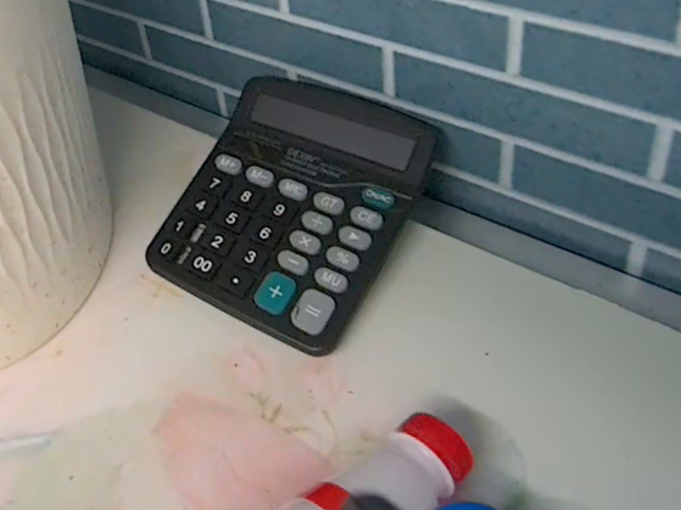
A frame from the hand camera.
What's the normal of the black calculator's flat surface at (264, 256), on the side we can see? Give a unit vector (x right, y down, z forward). (-0.10, -0.50, -0.86)
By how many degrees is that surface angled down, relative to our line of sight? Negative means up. -30
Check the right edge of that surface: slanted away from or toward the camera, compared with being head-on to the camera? Toward the camera
